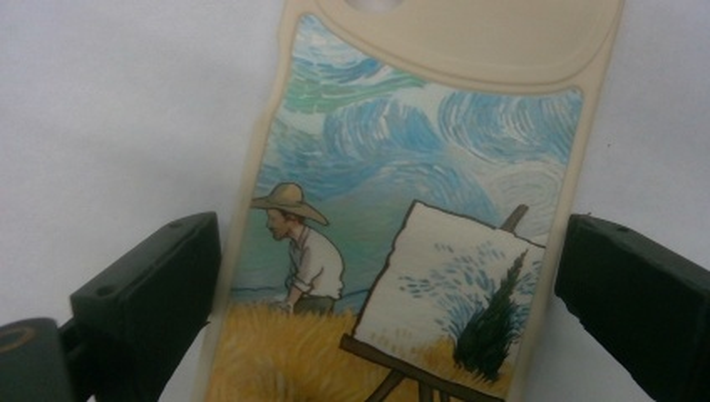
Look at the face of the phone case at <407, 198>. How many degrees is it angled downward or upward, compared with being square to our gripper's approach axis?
Up by 19 deg.
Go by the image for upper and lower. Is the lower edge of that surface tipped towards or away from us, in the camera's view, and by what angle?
Towards by 2 deg.
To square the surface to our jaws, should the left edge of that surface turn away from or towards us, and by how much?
0 deg.
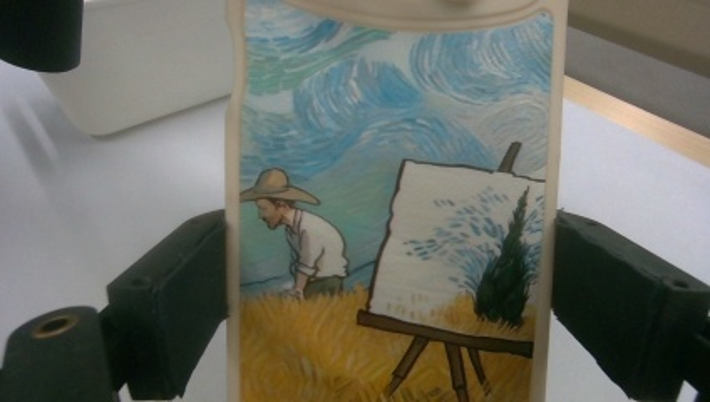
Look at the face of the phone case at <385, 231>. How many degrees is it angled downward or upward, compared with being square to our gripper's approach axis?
Up by 13 deg.
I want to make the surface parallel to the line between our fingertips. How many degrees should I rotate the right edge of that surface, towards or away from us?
Turn it away from us by 1 deg.
